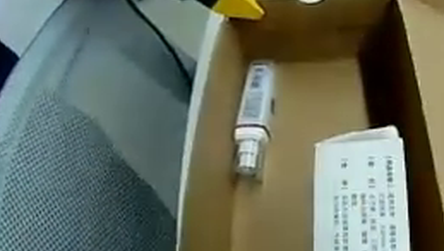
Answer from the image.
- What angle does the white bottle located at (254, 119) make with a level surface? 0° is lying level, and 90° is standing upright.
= 3°
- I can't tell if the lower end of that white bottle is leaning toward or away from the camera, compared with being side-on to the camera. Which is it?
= toward
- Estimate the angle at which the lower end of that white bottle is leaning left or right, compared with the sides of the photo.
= 8° left
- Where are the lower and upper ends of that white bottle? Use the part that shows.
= (247, 177) and (263, 61)
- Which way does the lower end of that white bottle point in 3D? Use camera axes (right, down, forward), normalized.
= [-0.15, 0.86, -0.49]
